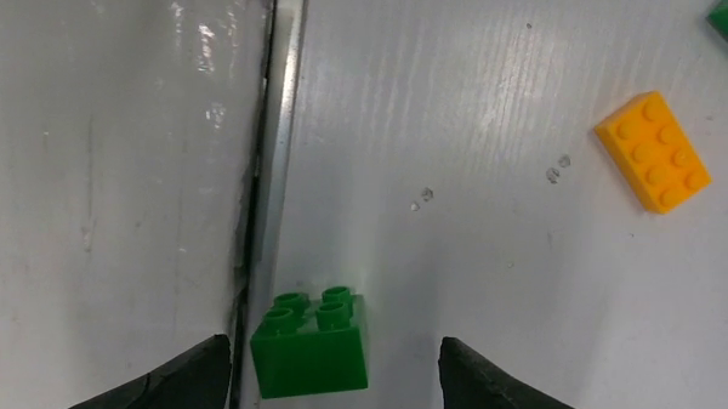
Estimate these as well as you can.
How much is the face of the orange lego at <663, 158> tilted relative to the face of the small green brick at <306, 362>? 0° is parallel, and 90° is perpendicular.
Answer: 1 degree
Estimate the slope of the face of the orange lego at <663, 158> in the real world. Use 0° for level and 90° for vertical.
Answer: 3 degrees
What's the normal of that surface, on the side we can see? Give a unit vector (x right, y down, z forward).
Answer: x=-0.04, y=0.16, z=-0.99
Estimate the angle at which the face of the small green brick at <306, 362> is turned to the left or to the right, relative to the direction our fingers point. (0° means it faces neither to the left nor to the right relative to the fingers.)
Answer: To the left by 5 degrees
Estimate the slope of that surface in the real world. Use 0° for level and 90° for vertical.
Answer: 3 degrees
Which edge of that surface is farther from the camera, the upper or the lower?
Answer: The lower edge
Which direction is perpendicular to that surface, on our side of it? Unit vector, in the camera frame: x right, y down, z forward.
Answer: x=-0.05, y=0.14, z=-0.99
